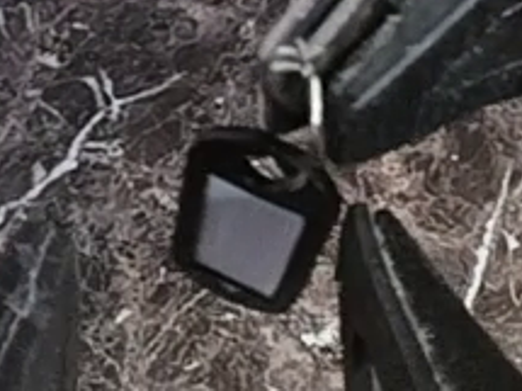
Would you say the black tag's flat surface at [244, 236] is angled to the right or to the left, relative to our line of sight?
left
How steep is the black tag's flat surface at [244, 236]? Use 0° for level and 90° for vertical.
72 degrees
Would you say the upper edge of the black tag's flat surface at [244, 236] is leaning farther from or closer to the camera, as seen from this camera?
closer
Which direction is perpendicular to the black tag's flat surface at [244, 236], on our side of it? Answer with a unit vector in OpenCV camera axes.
[-0.41, 0.58, -0.71]
